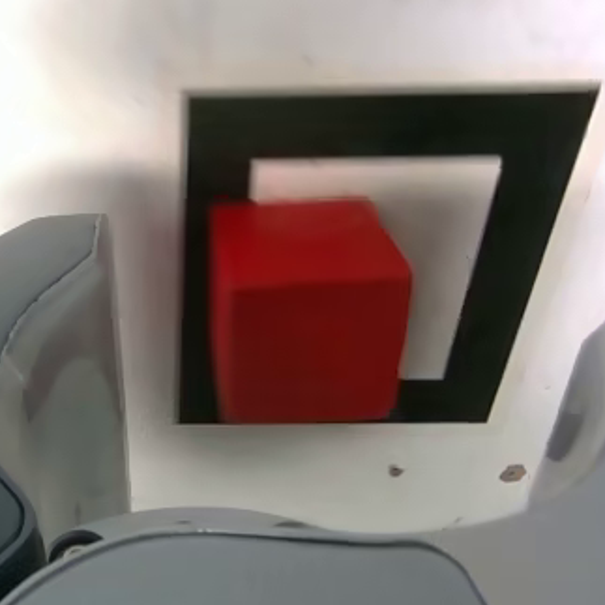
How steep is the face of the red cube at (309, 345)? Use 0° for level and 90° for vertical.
3 degrees
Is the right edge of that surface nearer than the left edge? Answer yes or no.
no
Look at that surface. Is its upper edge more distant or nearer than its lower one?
nearer
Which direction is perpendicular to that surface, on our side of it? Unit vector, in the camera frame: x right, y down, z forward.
x=0.21, y=0.52, z=-0.83
